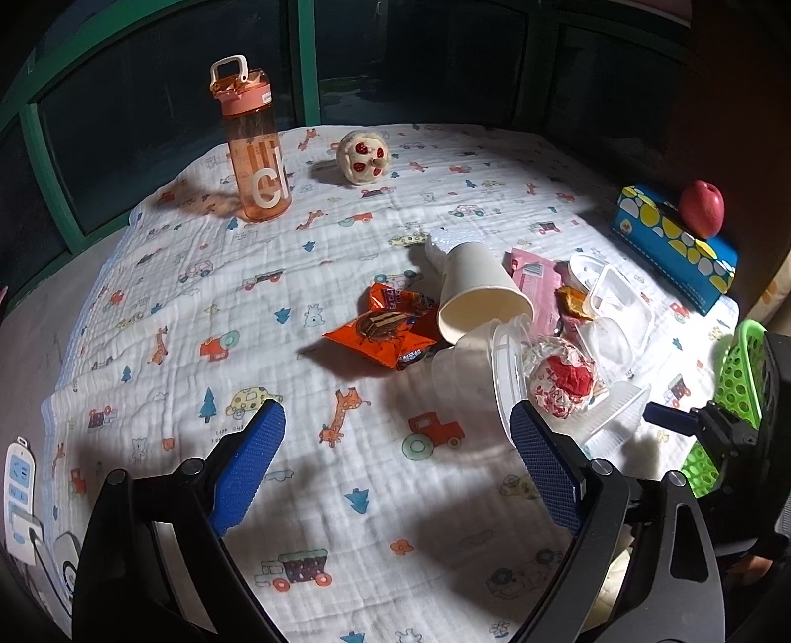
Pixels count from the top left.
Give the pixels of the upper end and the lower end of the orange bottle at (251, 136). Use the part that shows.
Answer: (241, 53) and (267, 220)
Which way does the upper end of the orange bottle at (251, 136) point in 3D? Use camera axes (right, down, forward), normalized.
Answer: x=0.03, y=-0.65, z=-0.76
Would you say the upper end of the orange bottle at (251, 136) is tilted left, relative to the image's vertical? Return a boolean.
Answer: True
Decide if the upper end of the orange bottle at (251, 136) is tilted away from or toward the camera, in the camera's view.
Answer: Toward the camera.
